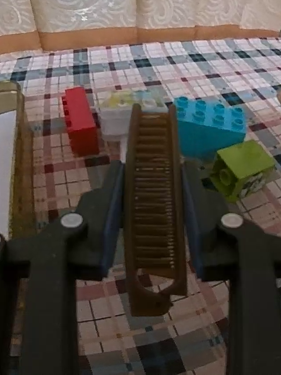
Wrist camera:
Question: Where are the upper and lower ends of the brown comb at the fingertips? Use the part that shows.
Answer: (152,104) and (155,316)

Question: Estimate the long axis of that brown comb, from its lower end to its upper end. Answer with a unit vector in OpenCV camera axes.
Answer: x=0.01, y=-0.92, z=0.39

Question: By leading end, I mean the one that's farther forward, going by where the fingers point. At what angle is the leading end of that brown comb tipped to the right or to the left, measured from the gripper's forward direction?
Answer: 1 degree to the left

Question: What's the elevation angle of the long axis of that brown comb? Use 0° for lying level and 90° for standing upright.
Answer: 13 degrees

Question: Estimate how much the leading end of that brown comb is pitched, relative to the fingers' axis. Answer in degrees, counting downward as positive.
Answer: -33

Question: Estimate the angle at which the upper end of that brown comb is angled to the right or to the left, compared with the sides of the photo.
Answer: 1 degree to the left

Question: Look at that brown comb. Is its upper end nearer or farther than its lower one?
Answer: farther

